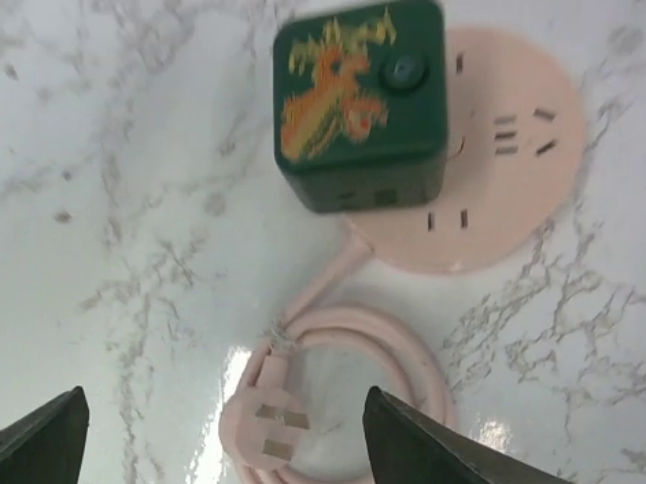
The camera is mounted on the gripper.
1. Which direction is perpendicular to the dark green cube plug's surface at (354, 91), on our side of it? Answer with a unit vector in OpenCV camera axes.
[-0.15, -0.22, -0.96]
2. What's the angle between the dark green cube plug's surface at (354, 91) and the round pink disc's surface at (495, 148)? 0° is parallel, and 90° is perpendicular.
1 degree
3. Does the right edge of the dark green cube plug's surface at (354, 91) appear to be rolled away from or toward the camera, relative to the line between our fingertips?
toward
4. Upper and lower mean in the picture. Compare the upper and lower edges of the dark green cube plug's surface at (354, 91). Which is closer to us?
lower
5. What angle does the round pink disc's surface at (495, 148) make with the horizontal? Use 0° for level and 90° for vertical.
1 degree
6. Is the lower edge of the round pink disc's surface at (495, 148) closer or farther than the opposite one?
closer
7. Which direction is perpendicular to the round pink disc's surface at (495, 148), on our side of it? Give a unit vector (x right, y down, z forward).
[-0.14, -0.22, -0.97]
